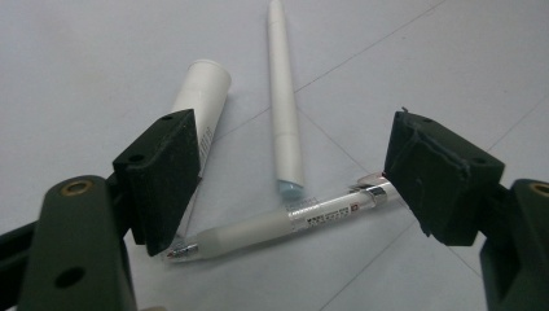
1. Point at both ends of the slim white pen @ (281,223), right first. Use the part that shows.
(395,188) and (163,258)
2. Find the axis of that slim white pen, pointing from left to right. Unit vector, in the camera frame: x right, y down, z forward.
(0.96, -0.27, 0.08)
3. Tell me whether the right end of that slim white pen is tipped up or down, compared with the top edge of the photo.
up
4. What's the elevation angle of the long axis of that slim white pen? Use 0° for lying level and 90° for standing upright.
2 degrees
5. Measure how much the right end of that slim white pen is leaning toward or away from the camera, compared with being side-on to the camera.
away from the camera by 3 degrees
